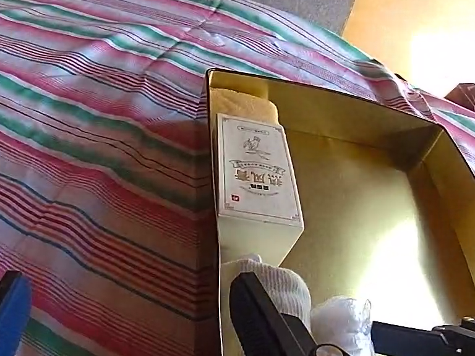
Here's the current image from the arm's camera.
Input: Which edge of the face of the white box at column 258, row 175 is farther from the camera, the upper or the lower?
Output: Upper.
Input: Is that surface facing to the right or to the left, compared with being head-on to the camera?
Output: Right.
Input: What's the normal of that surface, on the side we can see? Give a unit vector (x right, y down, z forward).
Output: [0.25, -0.71, -0.66]
